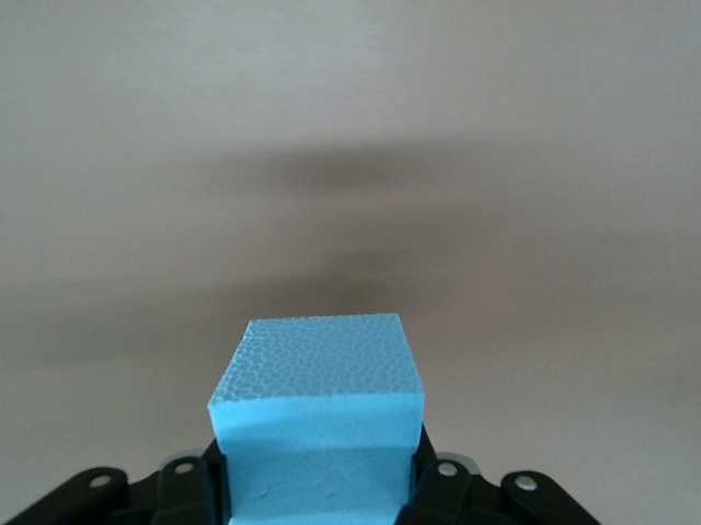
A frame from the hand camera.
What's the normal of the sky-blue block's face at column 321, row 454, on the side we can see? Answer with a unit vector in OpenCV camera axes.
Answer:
[0.07, 0.19, -0.98]
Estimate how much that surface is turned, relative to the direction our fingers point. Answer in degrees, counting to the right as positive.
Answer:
4
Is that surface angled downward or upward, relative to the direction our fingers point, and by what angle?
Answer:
Down by 7 degrees
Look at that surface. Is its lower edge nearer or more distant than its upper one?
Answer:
More distant
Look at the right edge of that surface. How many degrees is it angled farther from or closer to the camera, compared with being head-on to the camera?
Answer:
Farther by 1 degree
